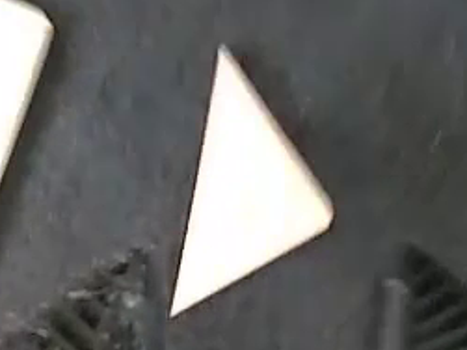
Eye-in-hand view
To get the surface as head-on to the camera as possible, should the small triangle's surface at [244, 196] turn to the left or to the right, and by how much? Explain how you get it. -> Normal (right, down, forward): [0.01, 0.34, -0.94]
Result: Turn it 1 degree left
